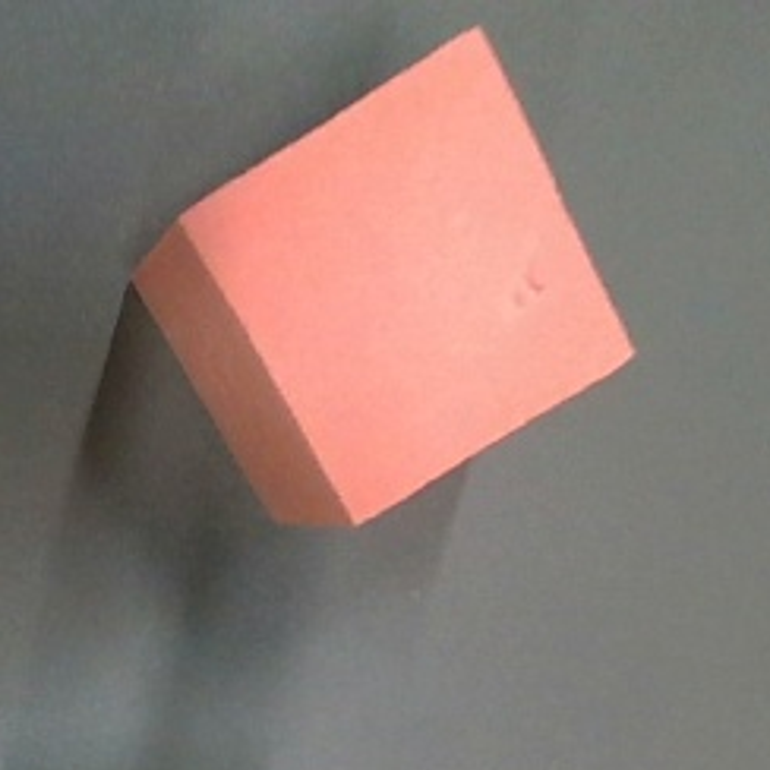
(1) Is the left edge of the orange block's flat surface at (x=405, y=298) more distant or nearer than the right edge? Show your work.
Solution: Normal (right, down, forward): x=0.33, y=-0.10, z=-0.94
Result: Nearer.
